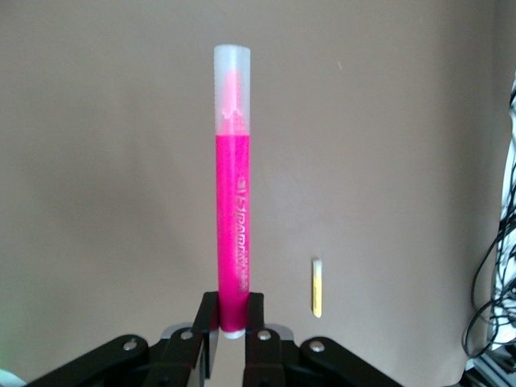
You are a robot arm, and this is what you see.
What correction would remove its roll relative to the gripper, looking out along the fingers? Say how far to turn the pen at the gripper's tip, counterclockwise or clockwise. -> turn it 1 deg CCW
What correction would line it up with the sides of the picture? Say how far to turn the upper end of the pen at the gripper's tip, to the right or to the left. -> 0 deg
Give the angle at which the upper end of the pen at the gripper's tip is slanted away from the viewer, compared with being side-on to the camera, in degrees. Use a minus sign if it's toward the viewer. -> -13
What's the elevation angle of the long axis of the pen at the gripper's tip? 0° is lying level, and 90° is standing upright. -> 14 deg
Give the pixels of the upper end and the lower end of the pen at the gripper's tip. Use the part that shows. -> (232, 45) and (233, 338)
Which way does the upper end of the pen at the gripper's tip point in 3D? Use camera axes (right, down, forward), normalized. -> (0.01, -0.98, -0.18)
